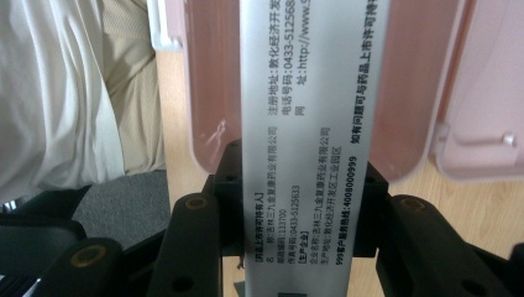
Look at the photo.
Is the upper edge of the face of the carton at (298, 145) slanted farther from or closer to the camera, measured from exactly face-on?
closer to the camera
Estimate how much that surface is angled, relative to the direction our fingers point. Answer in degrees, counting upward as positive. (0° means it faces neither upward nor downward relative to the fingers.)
-2
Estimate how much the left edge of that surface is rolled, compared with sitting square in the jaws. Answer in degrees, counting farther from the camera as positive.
3
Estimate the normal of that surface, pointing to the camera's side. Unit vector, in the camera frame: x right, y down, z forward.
x=-0.04, y=0.33, z=-0.94
